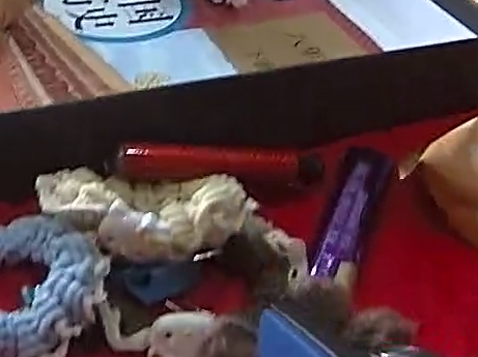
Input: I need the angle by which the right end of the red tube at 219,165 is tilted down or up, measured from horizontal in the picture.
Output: 4° down
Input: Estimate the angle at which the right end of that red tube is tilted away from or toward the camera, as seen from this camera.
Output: 25° away
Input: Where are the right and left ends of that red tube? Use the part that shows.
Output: 324,171 and 114,158
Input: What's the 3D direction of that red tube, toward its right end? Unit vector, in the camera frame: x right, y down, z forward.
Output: (0.90, 0.05, 0.43)
